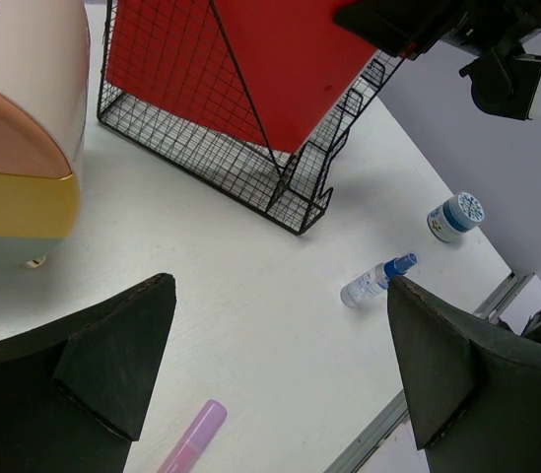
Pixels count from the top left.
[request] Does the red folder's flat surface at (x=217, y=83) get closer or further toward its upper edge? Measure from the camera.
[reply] closer
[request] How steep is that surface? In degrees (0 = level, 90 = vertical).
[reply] 90 degrees
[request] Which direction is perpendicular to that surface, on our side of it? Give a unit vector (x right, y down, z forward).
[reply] x=0.00, y=0.87, z=-0.50
